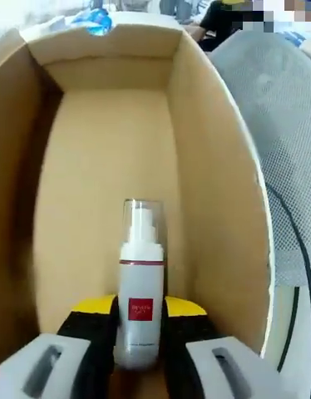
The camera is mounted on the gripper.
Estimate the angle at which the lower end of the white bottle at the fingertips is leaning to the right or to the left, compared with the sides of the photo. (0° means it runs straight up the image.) Left by 2 degrees.
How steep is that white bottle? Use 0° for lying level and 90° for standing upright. 11 degrees.
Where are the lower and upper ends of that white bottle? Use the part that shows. (x=136, y=369) and (x=142, y=200)
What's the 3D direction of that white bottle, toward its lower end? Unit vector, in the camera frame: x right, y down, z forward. (0.01, 0.87, -0.49)
